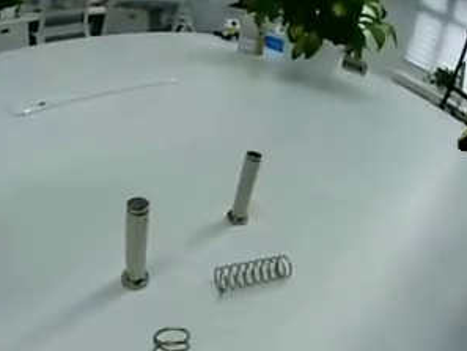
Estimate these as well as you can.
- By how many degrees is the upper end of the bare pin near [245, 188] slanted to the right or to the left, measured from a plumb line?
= 0 degrees
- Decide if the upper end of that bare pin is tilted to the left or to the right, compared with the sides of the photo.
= To the right
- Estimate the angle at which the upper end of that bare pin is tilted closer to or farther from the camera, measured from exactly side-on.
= 32 degrees closer to the camera
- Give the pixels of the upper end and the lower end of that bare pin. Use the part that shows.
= [255, 151] and [235, 225]
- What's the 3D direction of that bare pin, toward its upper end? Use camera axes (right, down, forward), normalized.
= x=0.20, y=-0.85, z=-0.50
